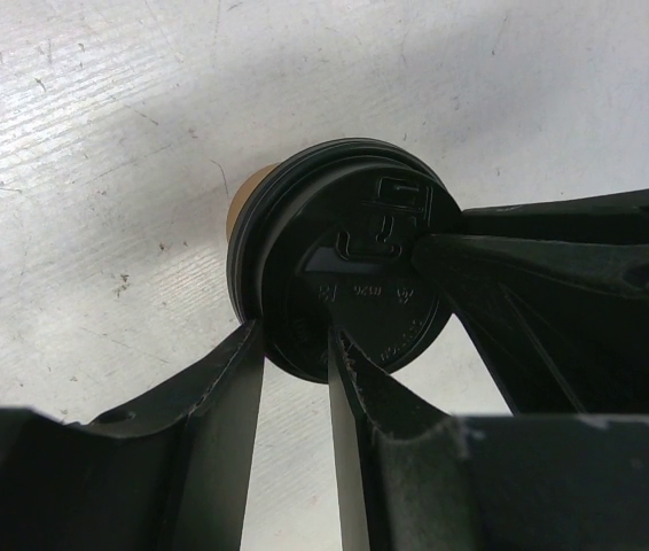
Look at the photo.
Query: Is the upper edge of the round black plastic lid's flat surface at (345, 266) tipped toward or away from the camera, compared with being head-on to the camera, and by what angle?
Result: 19° toward
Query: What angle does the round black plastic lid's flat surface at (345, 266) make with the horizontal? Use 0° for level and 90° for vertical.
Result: 3°
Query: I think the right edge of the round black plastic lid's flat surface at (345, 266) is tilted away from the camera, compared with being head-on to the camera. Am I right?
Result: Yes
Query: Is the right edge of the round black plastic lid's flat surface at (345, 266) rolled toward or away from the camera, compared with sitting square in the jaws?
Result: Away
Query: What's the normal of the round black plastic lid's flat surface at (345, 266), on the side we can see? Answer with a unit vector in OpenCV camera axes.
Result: (0.33, 0.32, -0.89)
